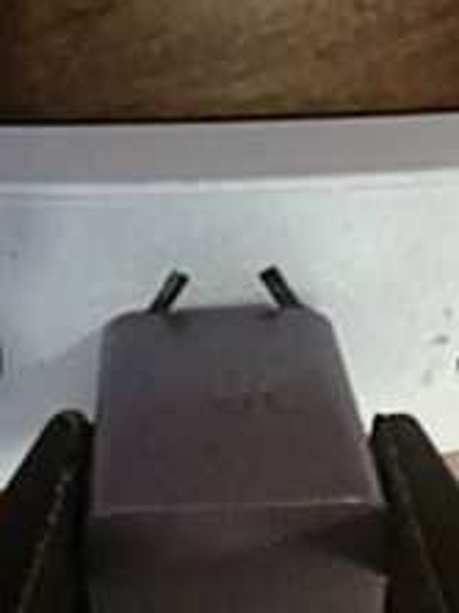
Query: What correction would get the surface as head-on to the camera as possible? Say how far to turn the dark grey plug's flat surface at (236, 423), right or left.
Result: turn it left by 2°
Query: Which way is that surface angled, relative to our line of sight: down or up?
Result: up
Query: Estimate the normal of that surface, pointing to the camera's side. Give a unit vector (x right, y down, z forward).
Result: [0.01, -0.86, -0.52]
